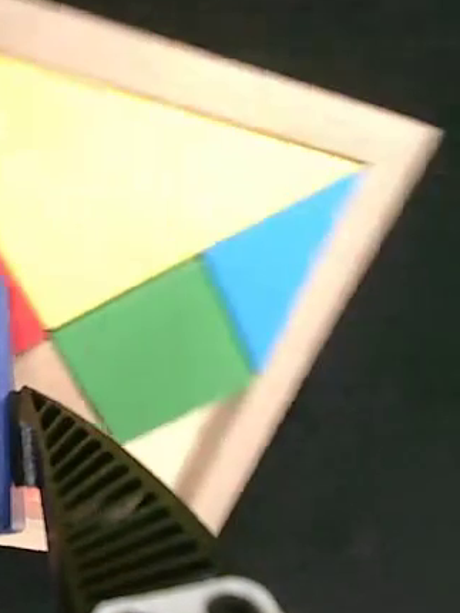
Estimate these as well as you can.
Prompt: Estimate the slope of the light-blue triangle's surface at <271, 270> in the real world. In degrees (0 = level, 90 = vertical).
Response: 4°

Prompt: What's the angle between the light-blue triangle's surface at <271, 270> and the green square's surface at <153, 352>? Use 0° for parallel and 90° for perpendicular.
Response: 4°

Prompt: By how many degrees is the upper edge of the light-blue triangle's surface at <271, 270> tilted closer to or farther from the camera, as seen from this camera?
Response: 22° closer

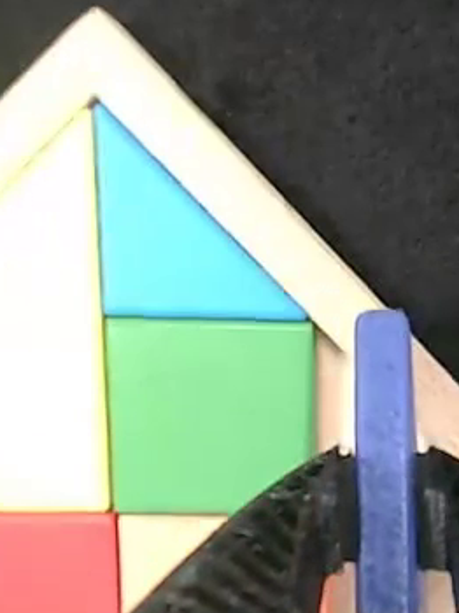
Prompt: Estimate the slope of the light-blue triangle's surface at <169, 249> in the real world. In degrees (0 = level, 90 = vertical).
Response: 2°

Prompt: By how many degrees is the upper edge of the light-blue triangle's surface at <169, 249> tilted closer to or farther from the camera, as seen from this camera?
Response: 3° closer

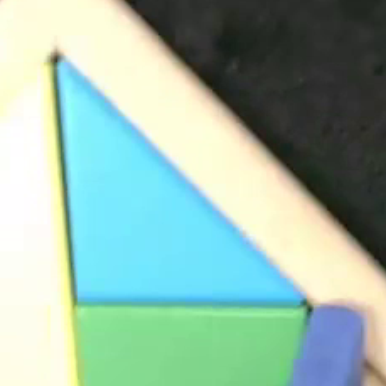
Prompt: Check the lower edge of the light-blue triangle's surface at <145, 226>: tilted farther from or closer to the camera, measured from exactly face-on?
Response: farther

